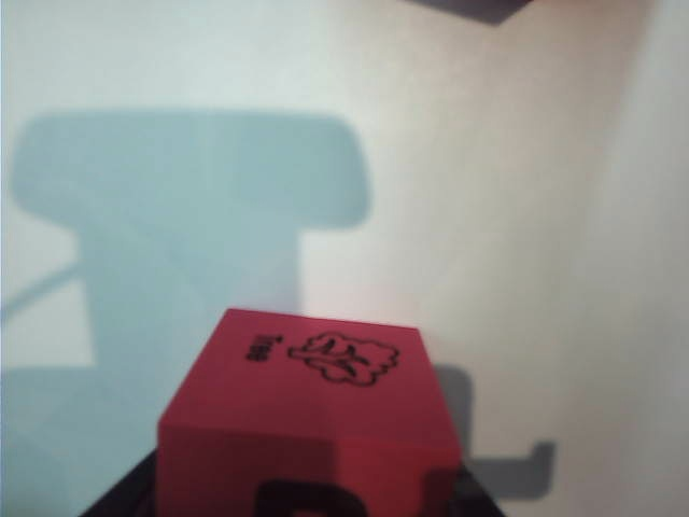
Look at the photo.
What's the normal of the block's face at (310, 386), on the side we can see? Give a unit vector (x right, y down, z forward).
[0.12, -0.96, -0.26]
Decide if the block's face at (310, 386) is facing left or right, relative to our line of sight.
Right.
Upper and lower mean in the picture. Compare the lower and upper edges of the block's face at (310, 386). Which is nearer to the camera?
Lower.
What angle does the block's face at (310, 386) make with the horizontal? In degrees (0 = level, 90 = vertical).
89 degrees.
